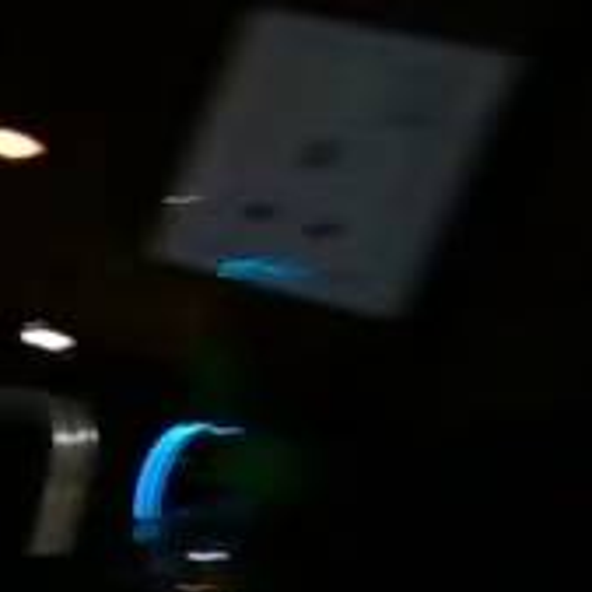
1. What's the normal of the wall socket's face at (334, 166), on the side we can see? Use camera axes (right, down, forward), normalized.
(0.01, -0.23, -0.97)
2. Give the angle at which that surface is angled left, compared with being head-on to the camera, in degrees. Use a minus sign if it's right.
-1
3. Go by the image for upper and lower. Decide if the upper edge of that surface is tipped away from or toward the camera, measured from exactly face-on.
away
